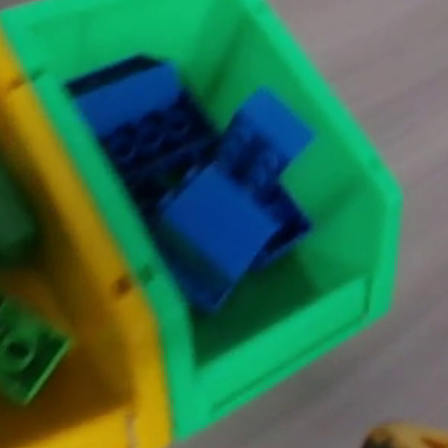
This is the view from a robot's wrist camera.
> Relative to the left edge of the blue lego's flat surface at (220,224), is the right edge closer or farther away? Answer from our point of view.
Farther away
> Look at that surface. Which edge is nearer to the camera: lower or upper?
Lower
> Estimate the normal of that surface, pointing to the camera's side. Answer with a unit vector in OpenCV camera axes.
(0.26, -0.36, -0.90)
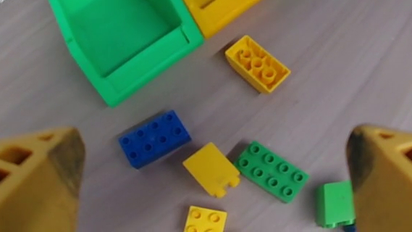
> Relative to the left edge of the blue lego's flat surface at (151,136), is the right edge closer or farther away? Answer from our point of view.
Closer
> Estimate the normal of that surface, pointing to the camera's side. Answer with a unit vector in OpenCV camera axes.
(-0.10, -0.31, -0.95)
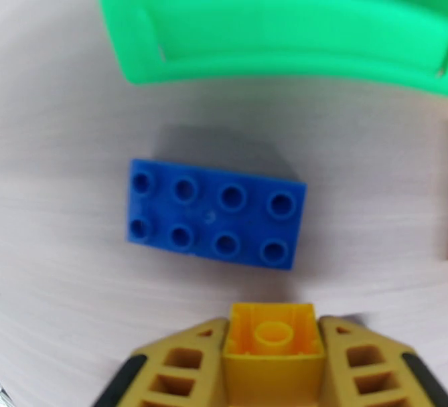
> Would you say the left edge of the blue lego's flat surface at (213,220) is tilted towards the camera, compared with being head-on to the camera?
No
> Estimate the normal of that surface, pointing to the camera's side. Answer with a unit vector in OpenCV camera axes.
(-0.13, 0.17, -0.98)
